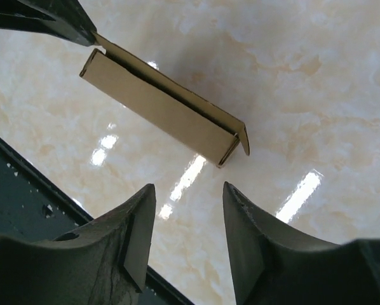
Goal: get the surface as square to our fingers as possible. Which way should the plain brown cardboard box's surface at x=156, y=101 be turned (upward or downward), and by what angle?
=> turn it down by 42°
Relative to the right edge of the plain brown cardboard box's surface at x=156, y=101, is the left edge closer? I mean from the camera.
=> no
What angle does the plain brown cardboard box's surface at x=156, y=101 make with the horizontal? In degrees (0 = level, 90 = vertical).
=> 5°
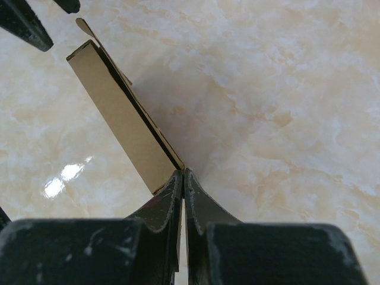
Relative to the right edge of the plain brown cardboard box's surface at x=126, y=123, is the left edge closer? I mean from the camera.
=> no
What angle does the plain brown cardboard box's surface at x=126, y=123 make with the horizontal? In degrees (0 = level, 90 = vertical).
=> 11°
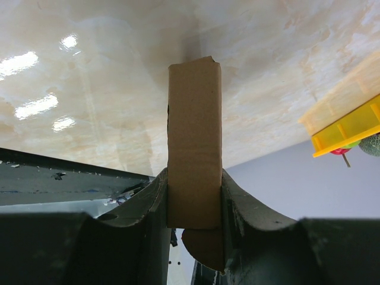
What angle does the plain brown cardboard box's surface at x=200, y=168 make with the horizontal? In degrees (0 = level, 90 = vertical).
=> 80°
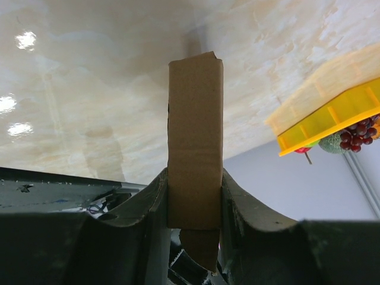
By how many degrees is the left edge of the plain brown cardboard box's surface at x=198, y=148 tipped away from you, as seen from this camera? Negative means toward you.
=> 2
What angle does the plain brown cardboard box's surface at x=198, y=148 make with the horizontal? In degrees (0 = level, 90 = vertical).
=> 76°
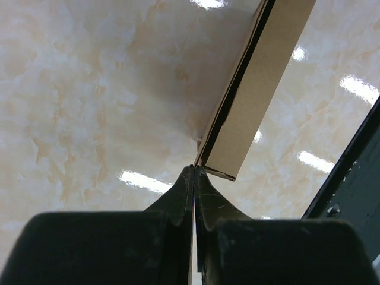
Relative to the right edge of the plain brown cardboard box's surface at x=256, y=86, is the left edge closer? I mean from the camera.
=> yes
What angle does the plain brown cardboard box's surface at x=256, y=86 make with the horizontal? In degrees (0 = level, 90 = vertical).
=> 5°
